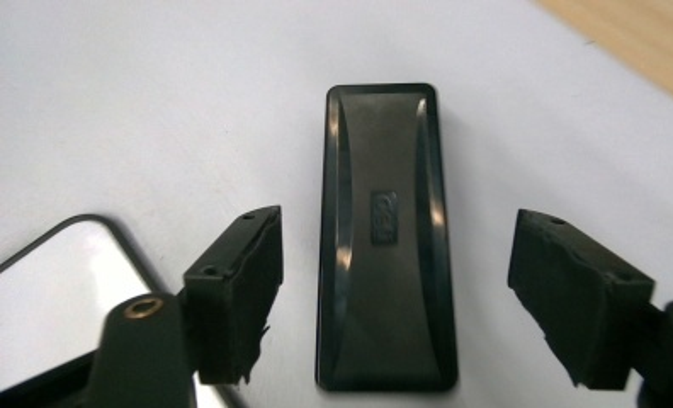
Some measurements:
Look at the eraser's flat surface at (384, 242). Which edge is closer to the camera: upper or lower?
Lower.

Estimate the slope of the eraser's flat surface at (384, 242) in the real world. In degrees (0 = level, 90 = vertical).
2°.

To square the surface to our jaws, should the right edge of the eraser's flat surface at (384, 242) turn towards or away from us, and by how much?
Turn it 4° away from us.

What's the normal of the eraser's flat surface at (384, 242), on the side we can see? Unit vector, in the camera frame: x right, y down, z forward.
(-0.12, -0.28, -0.95)

